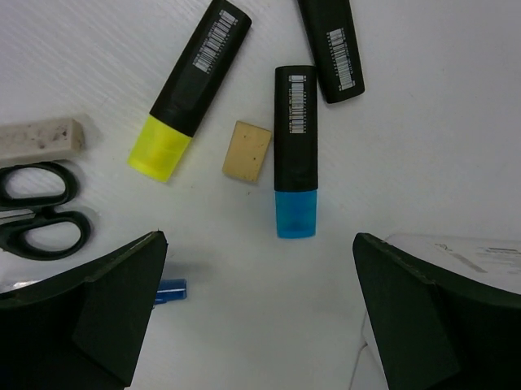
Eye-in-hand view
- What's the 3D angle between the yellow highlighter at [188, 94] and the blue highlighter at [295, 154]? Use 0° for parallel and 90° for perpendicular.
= 33 degrees
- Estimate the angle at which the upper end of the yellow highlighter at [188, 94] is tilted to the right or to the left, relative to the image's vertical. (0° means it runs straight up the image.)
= Right by 28 degrees
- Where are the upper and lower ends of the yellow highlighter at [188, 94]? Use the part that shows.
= [235, 6] and [145, 174]
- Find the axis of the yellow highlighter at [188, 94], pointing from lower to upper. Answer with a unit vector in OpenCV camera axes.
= [0.51, -0.84, -0.17]
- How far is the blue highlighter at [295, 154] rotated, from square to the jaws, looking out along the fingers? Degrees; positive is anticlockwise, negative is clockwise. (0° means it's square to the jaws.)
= 2
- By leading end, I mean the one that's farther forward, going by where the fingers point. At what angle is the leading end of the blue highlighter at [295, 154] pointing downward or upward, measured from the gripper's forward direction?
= Up by 56 degrees
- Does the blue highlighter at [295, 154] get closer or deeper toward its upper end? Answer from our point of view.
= Closer
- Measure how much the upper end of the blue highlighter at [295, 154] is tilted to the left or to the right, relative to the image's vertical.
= 0 degrees
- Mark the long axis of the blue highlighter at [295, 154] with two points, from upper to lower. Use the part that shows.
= [294, 66] and [296, 238]
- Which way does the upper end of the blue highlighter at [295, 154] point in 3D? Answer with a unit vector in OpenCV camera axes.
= [-0.03, -0.97, -0.26]
